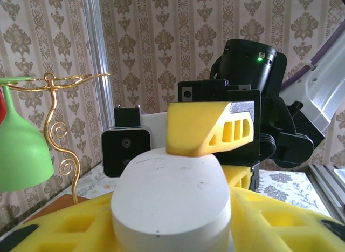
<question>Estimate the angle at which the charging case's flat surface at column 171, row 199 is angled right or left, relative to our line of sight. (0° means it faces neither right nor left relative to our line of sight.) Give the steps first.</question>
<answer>Normal (right, down, forward): (-0.04, -0.93, -0.36)
Result: Left by 4 degrees.</answer>
